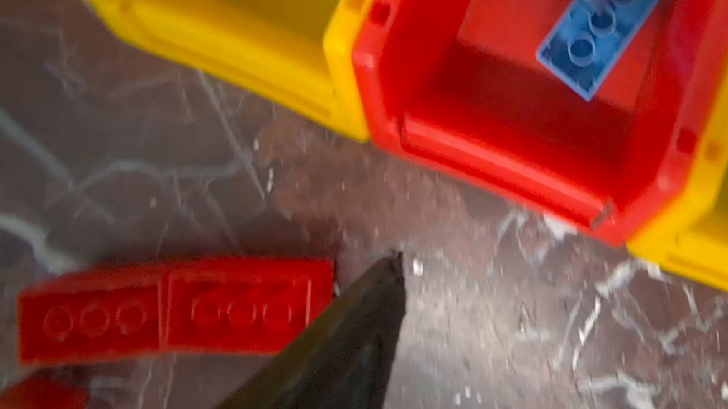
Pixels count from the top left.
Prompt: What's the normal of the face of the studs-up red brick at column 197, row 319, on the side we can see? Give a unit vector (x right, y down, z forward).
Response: (-0.43, 0.25, -0.87)

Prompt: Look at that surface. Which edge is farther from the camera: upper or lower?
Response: the lower edge

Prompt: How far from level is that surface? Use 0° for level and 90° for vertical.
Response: 2 degrees

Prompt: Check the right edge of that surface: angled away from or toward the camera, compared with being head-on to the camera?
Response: toward the camera

